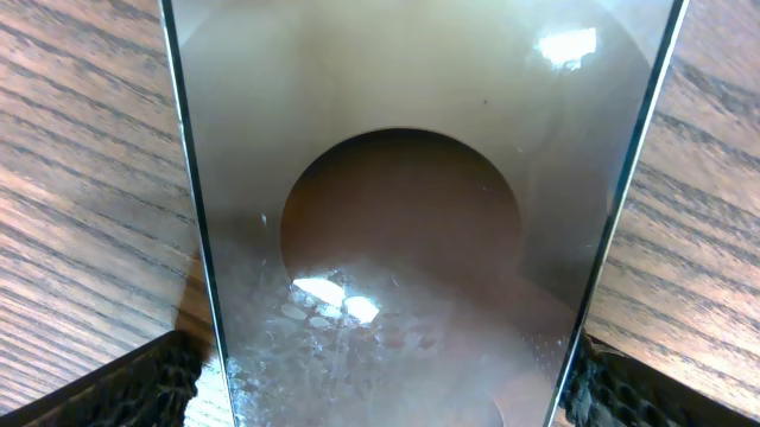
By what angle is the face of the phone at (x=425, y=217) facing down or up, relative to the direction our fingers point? Up by 4°.
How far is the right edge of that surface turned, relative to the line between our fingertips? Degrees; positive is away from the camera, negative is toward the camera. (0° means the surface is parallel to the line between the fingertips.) 0
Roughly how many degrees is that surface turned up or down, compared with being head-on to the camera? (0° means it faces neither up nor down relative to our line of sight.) Down by 23°.
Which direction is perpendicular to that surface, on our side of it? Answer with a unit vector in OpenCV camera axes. x=-0.01, y=0.38, z=-0.92
